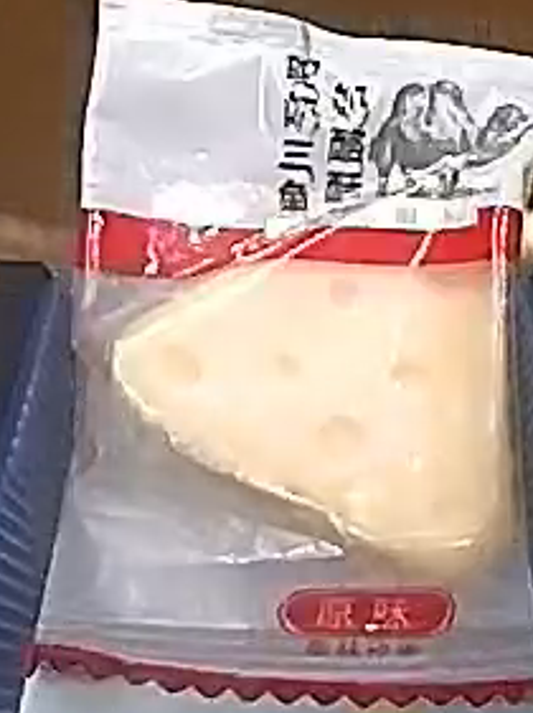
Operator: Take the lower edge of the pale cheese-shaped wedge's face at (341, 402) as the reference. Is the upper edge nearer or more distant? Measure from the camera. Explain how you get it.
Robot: Normal (right, down, forward): (-0.03, -0.34, -0.94)
Result: more distant
